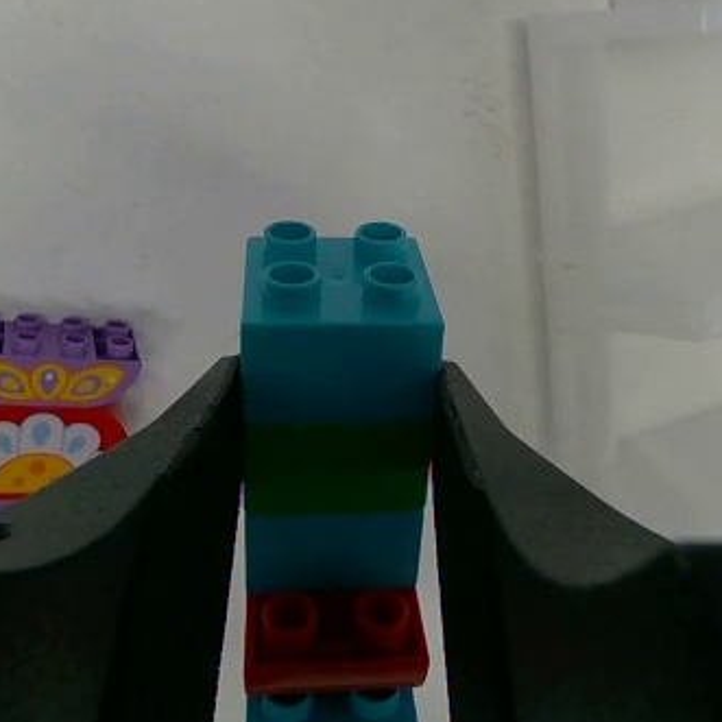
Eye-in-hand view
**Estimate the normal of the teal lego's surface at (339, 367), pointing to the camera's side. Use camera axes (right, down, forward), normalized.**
x=0.09, y=0.52, z=-0.85

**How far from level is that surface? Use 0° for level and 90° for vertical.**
15°

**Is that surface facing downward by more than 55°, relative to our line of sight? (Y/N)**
N

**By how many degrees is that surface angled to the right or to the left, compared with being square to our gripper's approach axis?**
7° right

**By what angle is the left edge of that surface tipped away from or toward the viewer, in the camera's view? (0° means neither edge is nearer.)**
4° toward

